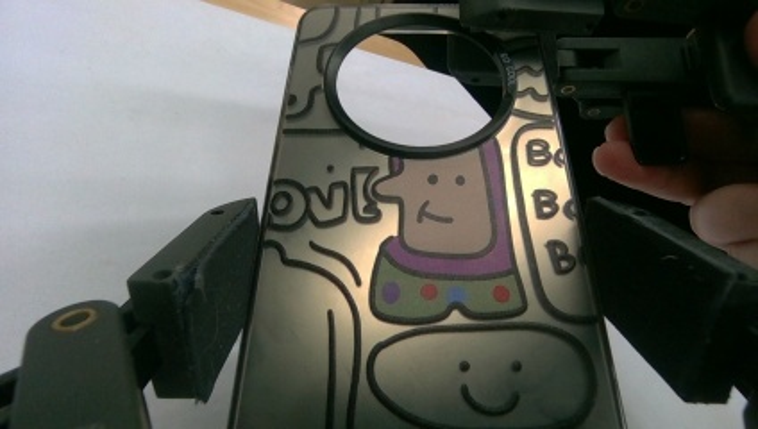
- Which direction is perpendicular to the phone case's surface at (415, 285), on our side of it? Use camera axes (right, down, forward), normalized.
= x=-0.05, y=-0.36, z=-0.93
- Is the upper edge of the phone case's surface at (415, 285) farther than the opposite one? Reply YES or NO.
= YES
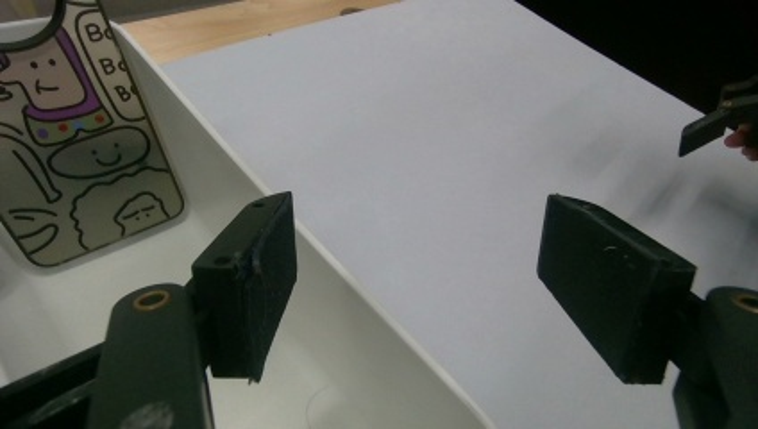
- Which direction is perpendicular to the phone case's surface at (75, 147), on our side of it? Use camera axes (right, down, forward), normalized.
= x=0.63, y=0.29, z=-0.72
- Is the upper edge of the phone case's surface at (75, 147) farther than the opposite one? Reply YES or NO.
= NO
